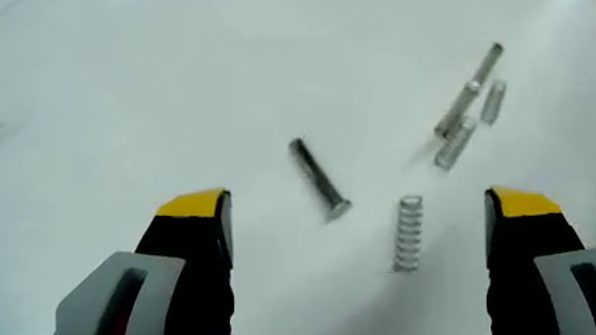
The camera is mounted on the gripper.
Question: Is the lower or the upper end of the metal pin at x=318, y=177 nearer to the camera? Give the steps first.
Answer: Ends: lower x=343, y=213; upper x=293, y=140
Axis, upper to lower (right, down, forward): x=0.50, y=0.79, z=-0.35
Result: lower

